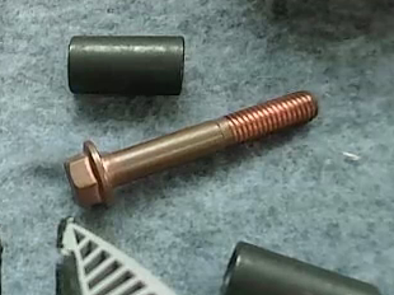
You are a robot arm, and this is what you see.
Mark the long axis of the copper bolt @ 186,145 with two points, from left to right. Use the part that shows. 70,185 and 316,100
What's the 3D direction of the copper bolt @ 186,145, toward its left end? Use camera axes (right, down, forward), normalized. (-0.89, 0.32, -0.34)
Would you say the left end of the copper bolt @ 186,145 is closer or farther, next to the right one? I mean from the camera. closer
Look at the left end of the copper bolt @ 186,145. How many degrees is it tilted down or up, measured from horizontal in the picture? 19 degrees down
